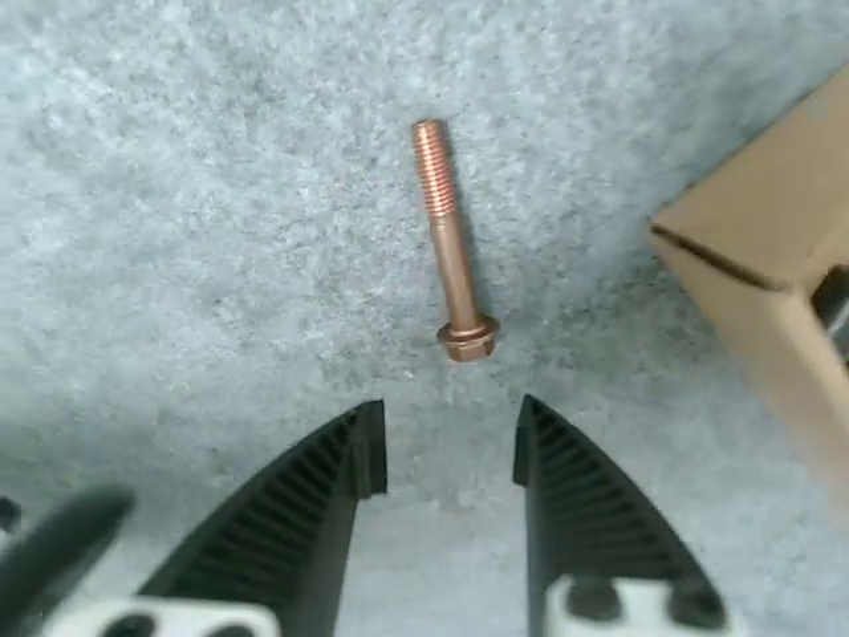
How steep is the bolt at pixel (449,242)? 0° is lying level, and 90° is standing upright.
2 degrees

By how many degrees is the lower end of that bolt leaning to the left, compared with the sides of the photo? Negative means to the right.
-12

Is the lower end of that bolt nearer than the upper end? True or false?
false

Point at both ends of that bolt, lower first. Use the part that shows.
(475,358) and (423,120)

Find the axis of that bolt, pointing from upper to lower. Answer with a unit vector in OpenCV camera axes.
x=0.22, y=0.90, z=0.38

